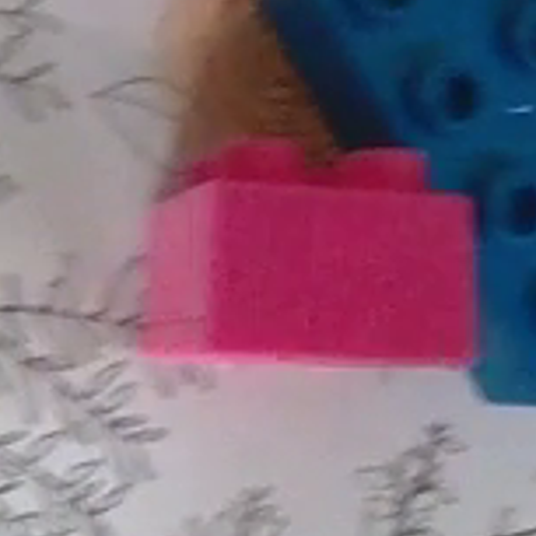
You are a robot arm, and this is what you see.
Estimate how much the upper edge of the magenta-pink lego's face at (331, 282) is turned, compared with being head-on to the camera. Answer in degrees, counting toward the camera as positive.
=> -4
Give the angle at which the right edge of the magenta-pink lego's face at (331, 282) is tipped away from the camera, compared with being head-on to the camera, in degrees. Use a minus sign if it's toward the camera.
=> 20
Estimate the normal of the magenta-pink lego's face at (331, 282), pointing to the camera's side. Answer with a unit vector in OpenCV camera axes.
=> x=0.31, y=-0.08, z=-0.95
